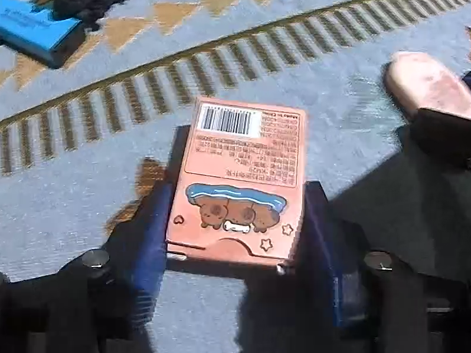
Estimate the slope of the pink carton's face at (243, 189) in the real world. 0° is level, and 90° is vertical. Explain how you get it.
Normal (right, down, forward): (0.05, -0.35, -0.94)
Up: (0.02, -0.40, -0.92)
Result: 4 deg.
